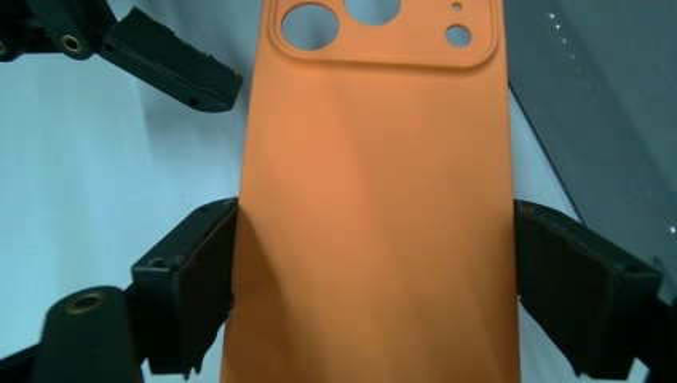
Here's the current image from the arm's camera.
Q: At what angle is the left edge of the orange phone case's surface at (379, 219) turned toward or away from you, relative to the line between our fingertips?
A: 1 degree away from me
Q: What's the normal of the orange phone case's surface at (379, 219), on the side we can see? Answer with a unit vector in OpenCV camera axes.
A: x=-0.02, y=-0.17, z=-0.99
